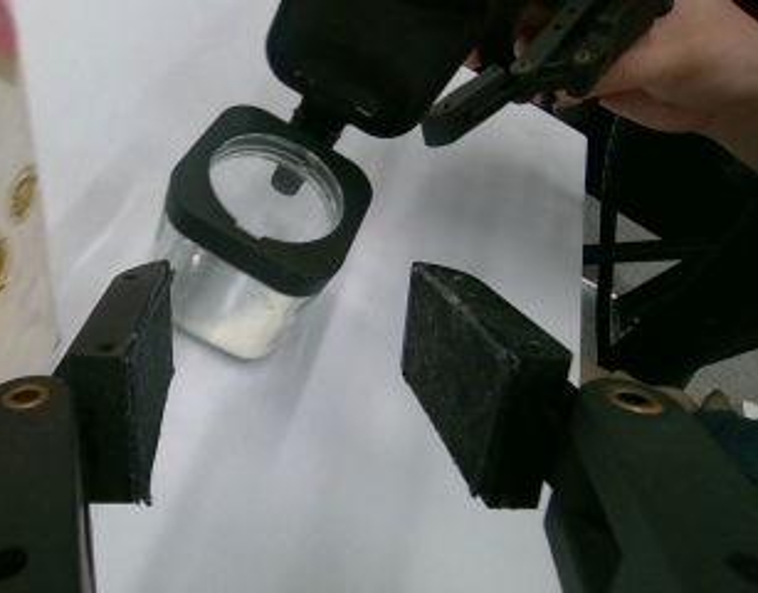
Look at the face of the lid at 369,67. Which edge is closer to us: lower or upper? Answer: Upper.
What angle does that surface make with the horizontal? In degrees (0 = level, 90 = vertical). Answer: 85 degrees.
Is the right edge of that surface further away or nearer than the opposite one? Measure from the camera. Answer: Nearer.
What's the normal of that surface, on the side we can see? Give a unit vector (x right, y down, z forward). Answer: [-0.27, 0.64, -0.72]
